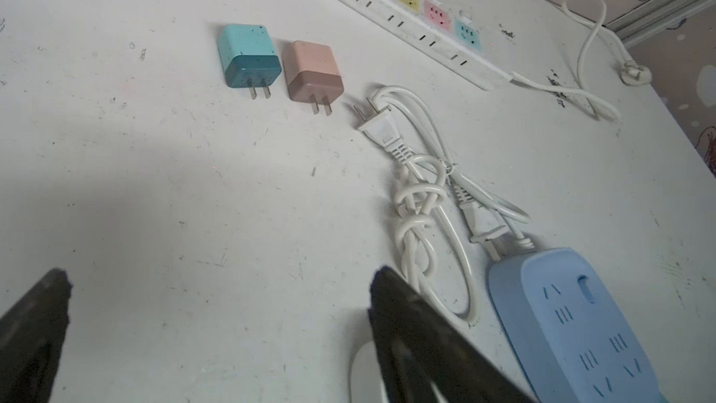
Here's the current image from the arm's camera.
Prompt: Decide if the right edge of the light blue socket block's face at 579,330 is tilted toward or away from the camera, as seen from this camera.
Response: Away

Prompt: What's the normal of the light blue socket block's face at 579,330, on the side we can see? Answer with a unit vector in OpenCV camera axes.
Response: (0.61, -0.31, -0.73)

